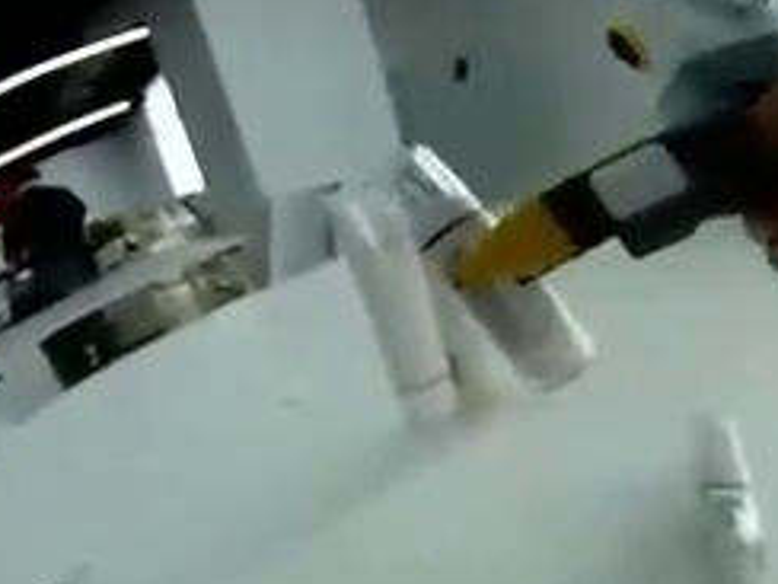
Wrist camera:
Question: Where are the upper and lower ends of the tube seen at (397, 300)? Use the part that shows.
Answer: (354, 186) and (437, 416)

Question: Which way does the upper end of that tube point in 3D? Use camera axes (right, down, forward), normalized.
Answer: [-0.32, -0.93, -0.21]

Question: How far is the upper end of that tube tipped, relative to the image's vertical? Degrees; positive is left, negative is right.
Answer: 20

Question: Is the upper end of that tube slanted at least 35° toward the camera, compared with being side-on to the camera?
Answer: No.

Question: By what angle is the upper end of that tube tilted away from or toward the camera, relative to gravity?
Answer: Away by 2°.

